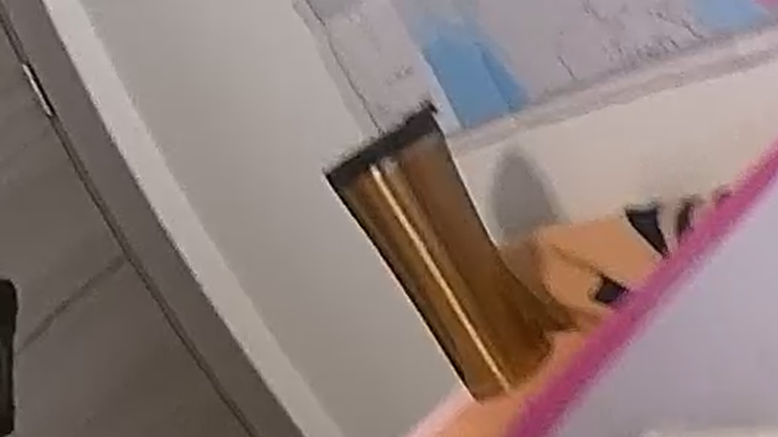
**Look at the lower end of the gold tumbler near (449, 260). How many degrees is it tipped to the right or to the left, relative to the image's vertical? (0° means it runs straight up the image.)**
31 deg to the right

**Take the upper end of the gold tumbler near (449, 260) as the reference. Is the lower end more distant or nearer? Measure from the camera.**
more distant

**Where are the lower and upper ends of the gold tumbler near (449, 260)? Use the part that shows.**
(524, 382) and (377, 137)

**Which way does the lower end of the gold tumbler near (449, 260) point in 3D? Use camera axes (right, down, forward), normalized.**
x=0.52, y=0.83, z=0.20

